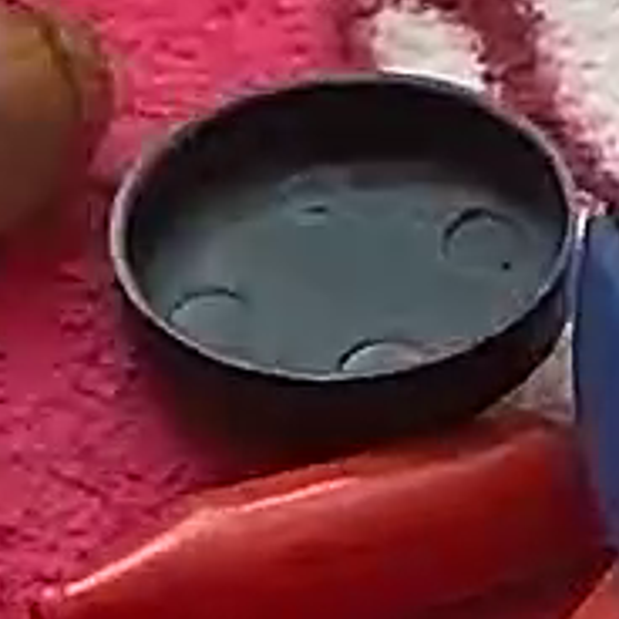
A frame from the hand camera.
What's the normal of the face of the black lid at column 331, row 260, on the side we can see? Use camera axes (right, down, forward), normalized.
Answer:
x=-0.01, y=-0.63, z=-0.78
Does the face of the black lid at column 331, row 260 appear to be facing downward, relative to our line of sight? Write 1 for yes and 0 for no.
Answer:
0
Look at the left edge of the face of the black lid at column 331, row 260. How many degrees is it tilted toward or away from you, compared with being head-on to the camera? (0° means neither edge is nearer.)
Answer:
0 degrees
